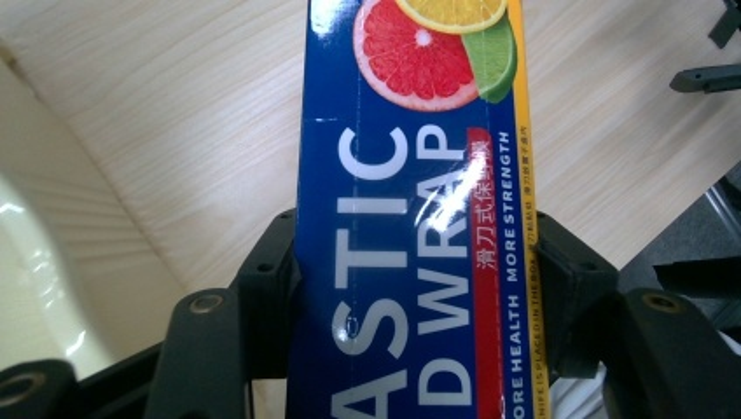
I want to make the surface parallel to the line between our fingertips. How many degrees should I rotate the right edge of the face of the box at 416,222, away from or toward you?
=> Turn it toward me by 2°.
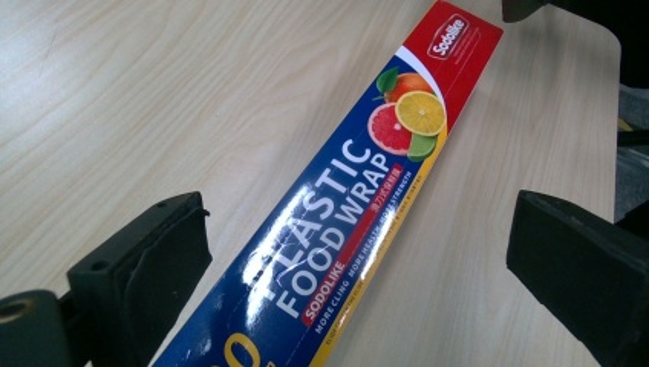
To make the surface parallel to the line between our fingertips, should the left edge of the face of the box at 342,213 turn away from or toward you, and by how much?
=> Turn it away from me by 6°.
